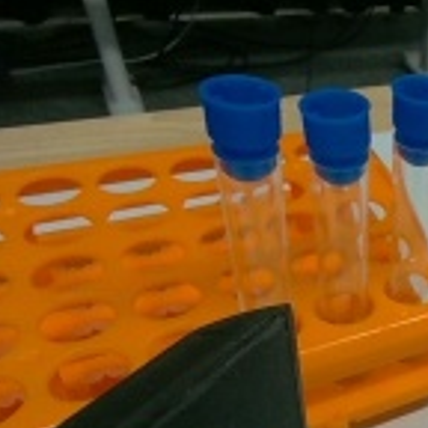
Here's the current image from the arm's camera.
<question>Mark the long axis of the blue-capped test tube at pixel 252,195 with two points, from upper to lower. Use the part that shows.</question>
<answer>238,76 and 265,306</answer>
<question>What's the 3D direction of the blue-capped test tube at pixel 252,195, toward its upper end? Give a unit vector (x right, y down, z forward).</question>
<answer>(-0.09, -0.76, -0.65)</answer>
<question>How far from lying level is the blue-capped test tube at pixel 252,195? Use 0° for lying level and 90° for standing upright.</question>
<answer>84°.</answer>
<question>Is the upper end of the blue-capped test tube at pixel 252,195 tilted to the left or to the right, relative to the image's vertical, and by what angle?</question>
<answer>Left by 6°.</answer>
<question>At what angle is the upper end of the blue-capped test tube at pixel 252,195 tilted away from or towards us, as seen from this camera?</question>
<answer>Towards by 40°.</answer>
